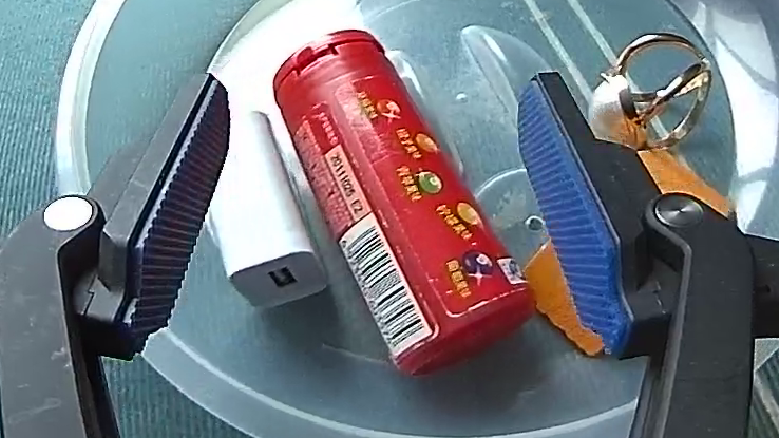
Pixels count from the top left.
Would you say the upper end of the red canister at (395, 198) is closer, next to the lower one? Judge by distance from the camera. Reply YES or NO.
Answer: NO
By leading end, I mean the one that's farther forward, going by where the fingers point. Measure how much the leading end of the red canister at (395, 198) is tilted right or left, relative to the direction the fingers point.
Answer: left by 23°
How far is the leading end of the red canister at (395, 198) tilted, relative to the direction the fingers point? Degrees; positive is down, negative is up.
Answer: -22
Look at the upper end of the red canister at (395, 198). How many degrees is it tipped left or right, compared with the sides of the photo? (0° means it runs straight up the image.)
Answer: left by 26°
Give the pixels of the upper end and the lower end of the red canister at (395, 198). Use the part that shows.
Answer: (319, 38) and (476, 354)
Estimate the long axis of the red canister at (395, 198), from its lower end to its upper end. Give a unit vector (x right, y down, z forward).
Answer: x=-0.39, y=-0.83, z=0.41
